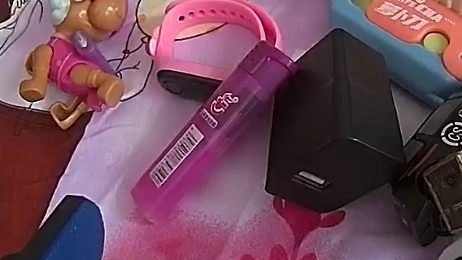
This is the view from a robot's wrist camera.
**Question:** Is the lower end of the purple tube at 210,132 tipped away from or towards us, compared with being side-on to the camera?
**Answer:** Away.

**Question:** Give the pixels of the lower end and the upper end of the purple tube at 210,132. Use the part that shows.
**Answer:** 139,213 and 281,50

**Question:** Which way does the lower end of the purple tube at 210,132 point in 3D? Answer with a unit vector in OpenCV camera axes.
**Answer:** x=-0.66, y=0.75, z=0.11

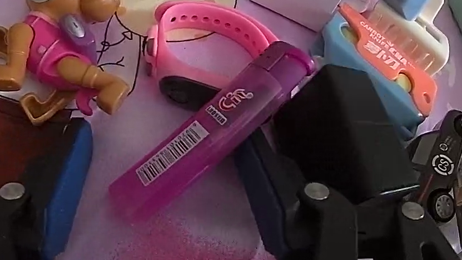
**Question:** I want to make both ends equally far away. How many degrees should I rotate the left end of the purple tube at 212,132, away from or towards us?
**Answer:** Turn it away from us by 4 deg.

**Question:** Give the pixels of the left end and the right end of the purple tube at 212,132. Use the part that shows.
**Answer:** 117,211 and 301,47

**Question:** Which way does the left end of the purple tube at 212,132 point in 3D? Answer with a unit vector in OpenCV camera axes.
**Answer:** x=-0.73, y=0.67, z=-0.11

